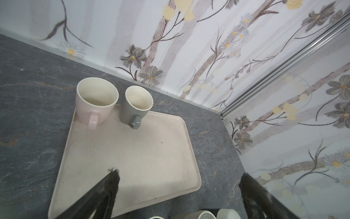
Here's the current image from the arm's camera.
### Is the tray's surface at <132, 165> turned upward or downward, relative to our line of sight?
Up

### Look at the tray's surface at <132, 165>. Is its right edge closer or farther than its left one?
Farther

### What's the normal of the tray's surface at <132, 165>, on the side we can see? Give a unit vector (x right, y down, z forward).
x=0.57, y=-0.56, z=-0.61

